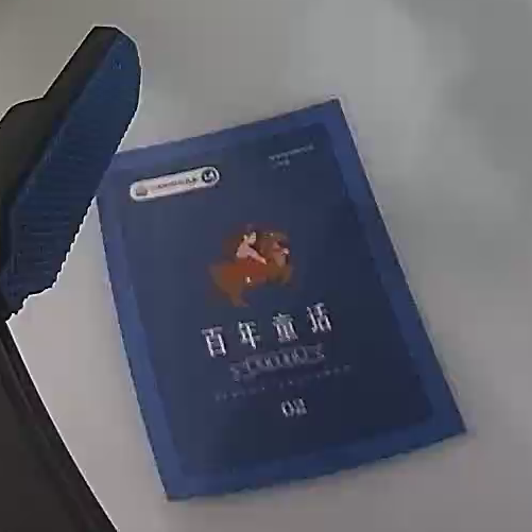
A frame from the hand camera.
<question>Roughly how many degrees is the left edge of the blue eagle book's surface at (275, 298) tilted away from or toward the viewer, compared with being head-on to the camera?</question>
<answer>Away from the viewer by 6 degrees</answer>
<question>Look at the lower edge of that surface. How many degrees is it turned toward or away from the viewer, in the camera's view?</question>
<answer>Toward the viewer by 8 degrees</answer>
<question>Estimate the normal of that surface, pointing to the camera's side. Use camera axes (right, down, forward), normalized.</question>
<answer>x=-0.12, y=-0.18, z=-0.98</answer>
